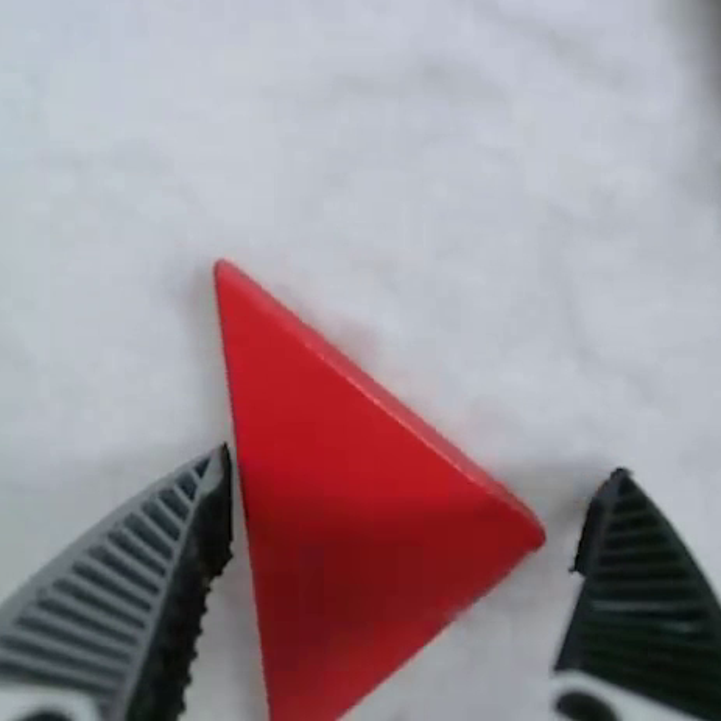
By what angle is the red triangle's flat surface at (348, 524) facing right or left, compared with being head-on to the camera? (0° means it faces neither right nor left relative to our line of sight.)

left by 5°

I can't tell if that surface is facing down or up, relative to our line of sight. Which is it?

down

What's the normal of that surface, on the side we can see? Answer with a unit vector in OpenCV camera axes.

x=-0.05, y=0.30, z=-0.95

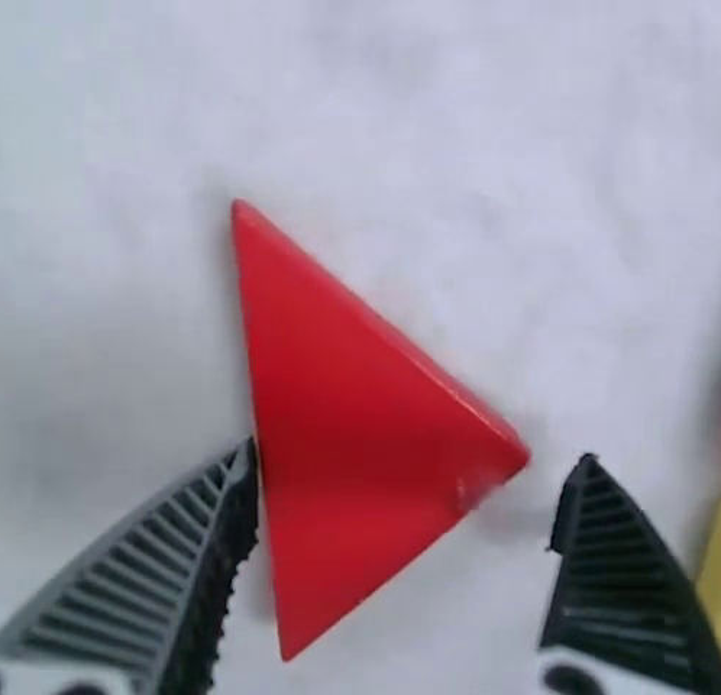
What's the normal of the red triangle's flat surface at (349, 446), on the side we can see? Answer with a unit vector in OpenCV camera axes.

x=-0.01, y=0.38, z=-0.92

